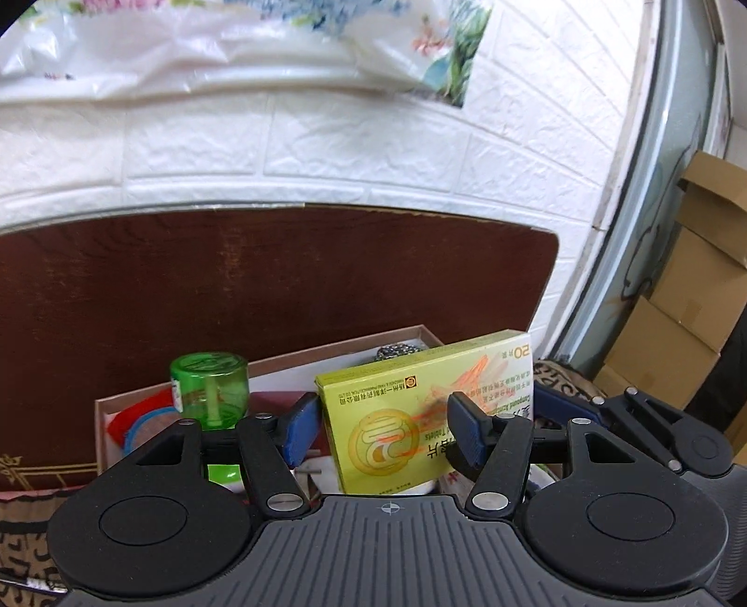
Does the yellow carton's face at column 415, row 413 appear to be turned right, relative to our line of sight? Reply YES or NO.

YES

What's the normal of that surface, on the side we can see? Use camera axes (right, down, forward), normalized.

[0.33, 0.04, -0.94]

